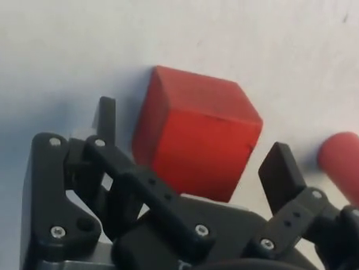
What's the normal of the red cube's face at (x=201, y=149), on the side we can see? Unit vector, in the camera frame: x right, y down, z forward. x=0.17, y=0.49, z=-0.85
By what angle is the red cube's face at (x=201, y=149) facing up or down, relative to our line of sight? Down by 32°
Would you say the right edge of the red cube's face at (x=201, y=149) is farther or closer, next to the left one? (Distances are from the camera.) Farther
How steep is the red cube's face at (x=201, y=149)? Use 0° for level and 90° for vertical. 2°
